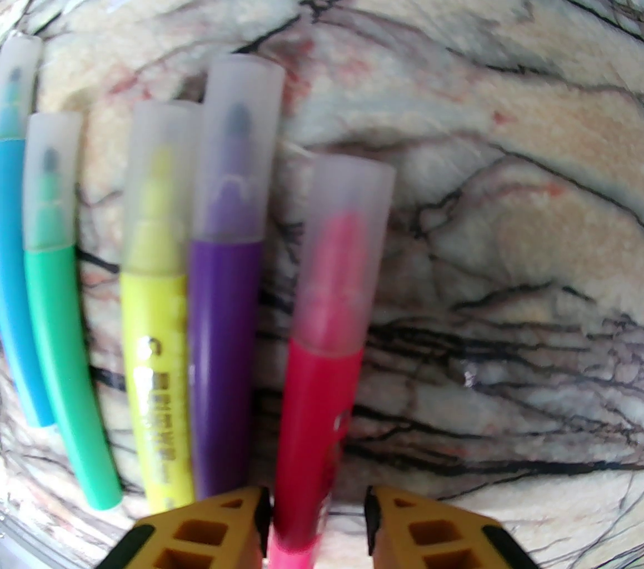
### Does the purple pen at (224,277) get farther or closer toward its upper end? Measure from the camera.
Closer

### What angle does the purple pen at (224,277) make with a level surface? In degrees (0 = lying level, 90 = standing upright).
3 degrees

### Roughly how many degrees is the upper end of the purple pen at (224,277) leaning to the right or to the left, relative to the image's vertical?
3 degrees right

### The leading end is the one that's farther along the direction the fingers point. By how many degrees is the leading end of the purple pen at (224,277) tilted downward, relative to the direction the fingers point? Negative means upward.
-75

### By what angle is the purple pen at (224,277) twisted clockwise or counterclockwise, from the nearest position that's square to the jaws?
6 degrees CW

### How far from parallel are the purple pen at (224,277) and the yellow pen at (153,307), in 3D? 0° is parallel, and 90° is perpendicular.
2 degrees

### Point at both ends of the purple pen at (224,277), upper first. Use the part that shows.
(248,55) and (227,500)

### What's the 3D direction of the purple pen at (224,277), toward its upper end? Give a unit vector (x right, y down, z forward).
(0.10, -0.97, -0.20)

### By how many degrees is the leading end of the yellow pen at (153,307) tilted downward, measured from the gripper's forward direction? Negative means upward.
-73

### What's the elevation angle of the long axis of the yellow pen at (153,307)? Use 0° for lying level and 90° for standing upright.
5 degrees

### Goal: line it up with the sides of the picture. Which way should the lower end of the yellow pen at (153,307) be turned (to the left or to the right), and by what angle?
0 degrees

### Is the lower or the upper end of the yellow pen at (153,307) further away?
Lower

